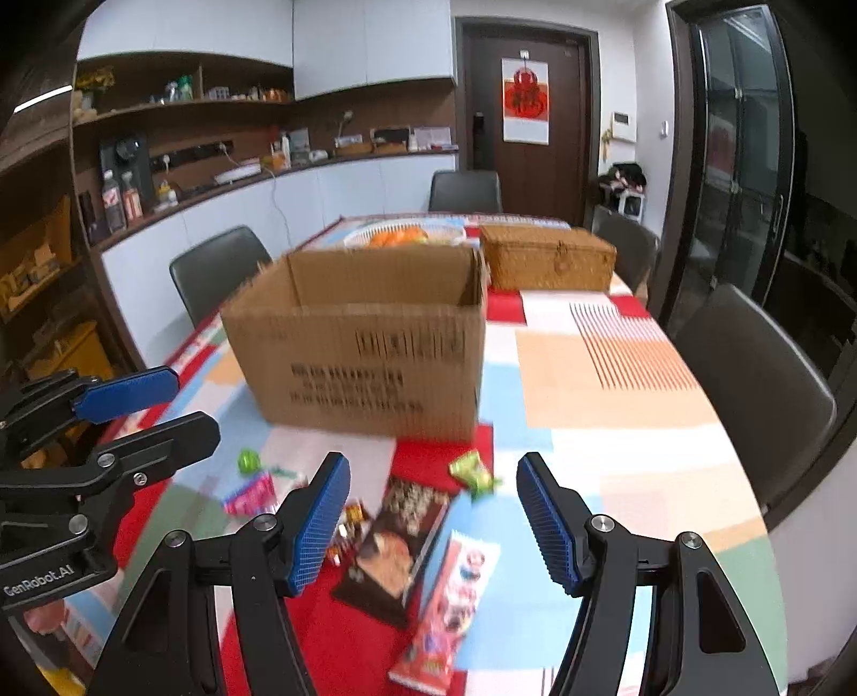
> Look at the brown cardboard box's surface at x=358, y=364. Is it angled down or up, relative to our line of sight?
Down.
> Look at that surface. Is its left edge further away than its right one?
Yes.
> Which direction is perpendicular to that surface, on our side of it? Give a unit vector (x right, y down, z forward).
(-0.13, 0.60, -0.79)
